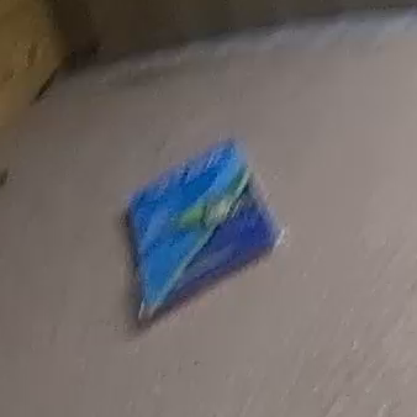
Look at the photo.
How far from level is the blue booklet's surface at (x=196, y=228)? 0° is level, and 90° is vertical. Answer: 2°
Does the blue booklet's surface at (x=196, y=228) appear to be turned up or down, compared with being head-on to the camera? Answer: Up
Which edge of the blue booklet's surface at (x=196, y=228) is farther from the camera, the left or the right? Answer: The left edge
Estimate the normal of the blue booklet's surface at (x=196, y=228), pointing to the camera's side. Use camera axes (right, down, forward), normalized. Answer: (-0.45, -0.76, -0.46)
